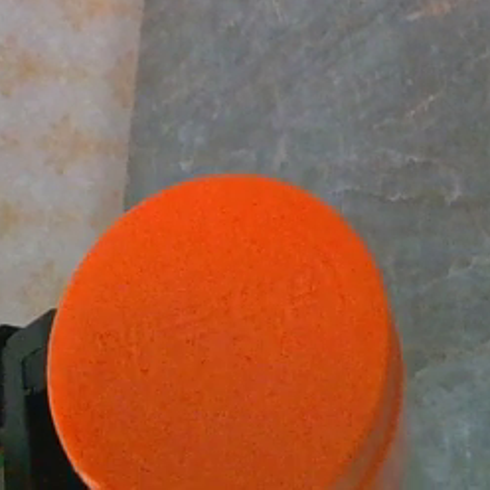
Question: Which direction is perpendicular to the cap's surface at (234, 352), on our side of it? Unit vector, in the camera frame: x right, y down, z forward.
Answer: (-0.16, -0.37, -0.91)

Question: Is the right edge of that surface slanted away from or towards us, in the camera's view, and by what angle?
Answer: towards us by 10 degrees

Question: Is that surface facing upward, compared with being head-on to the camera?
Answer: yes

